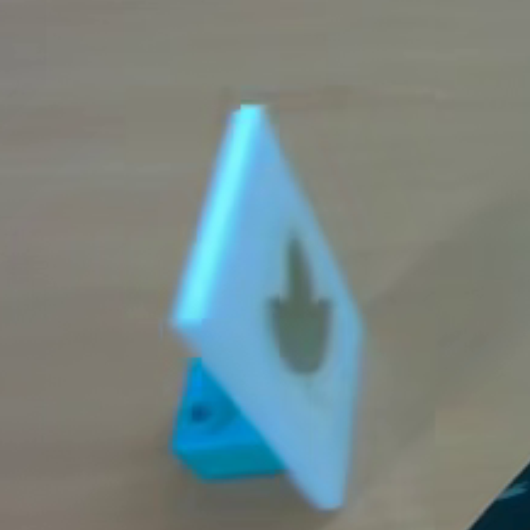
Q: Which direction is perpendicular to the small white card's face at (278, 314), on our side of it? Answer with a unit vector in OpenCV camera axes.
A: (0.93, -0.07, -0.36)
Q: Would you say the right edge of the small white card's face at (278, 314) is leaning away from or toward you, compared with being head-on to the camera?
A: Away from me
